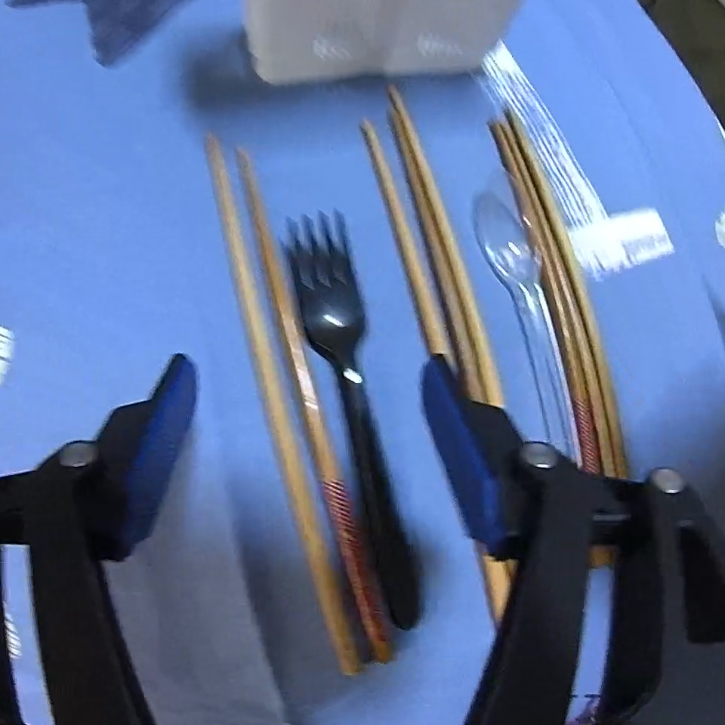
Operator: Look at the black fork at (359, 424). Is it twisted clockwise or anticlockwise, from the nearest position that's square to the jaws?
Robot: Anticlockwise
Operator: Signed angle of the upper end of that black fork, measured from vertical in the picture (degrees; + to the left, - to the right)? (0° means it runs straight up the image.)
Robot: 14
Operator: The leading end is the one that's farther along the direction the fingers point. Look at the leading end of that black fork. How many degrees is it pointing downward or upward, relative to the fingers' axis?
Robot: Up by 53 degrees
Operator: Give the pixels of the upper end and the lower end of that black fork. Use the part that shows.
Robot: (308, 216) and (407, 629)
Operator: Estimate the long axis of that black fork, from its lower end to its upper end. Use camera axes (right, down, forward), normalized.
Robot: x=-0.24, y=-0.97, z=0.10
